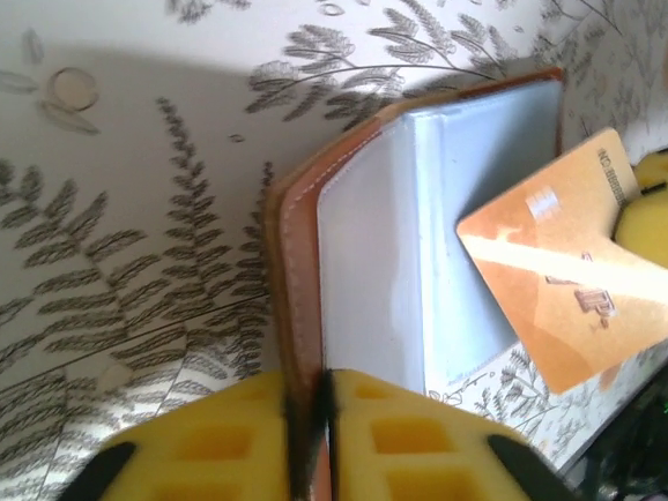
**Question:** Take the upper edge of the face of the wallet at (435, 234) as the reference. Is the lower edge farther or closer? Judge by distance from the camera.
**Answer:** farther

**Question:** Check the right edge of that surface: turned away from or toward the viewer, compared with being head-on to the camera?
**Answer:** away from the viewer

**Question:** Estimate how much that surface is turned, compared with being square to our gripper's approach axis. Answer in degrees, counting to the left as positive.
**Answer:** -38

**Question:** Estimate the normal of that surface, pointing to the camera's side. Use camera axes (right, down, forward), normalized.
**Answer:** x=0.65, y=0.26, z=-0.71

